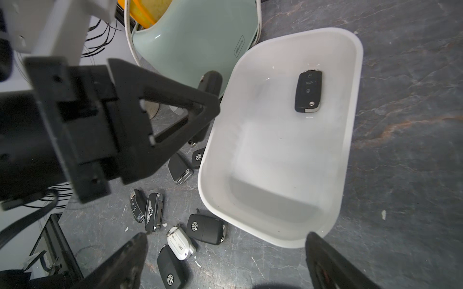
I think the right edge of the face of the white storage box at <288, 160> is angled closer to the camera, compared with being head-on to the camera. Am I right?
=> Yep.
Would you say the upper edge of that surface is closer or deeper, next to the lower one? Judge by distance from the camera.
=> Deeper.
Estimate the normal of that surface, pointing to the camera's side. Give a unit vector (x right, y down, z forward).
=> [-0.46, -0.35, -0.82]
